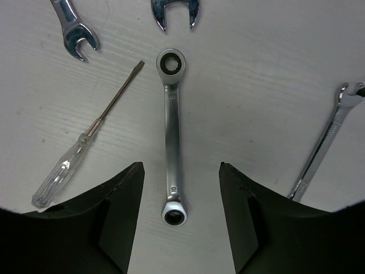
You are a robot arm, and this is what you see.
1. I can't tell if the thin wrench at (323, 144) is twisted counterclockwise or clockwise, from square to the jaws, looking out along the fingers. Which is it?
Clockwise
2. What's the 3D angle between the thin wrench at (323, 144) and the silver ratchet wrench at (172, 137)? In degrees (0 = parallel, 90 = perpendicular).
16 degrees
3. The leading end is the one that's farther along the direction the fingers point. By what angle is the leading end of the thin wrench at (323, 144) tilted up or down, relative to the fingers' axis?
Up by 61 degrees
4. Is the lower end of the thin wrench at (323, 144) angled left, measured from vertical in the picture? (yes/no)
Yes
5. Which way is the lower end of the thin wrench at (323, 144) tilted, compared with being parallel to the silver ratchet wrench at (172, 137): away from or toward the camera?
Toward
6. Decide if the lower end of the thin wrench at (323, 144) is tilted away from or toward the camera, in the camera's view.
Away
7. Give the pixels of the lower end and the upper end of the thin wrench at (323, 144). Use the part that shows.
(293, 200) and (357, 81)
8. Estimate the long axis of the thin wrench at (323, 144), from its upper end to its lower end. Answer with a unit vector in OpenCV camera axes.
x=-0.27, y=0.90, z=0.33
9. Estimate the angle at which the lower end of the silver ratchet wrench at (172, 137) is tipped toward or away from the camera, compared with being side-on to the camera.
Away by 24 degrees
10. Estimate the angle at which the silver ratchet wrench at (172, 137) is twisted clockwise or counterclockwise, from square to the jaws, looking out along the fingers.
0 degrees
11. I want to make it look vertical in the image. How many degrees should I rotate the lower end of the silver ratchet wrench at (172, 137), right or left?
Turn it left by 1 degree
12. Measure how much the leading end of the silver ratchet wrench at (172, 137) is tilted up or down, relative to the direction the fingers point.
Up by 61 degrees
